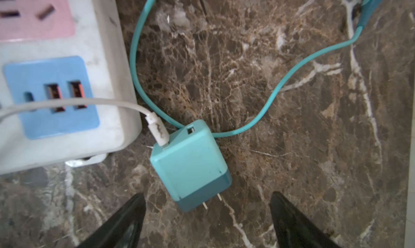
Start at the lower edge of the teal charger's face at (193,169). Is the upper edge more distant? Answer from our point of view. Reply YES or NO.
NO

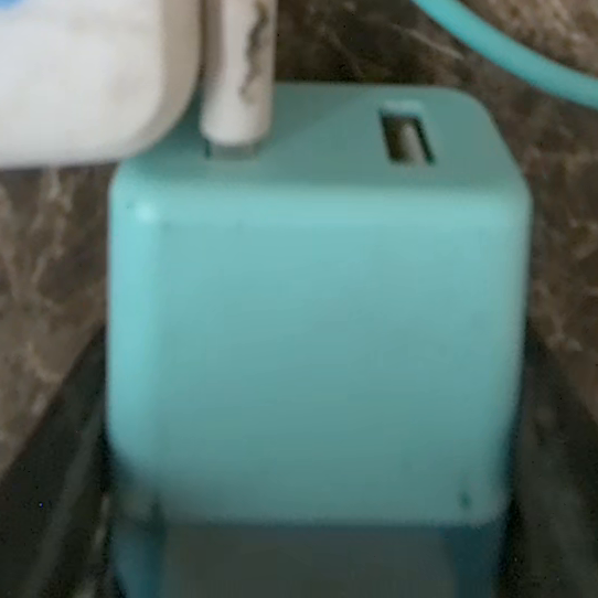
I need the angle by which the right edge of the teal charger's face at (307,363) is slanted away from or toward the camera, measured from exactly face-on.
away by 4 degrees

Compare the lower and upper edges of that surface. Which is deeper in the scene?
lower

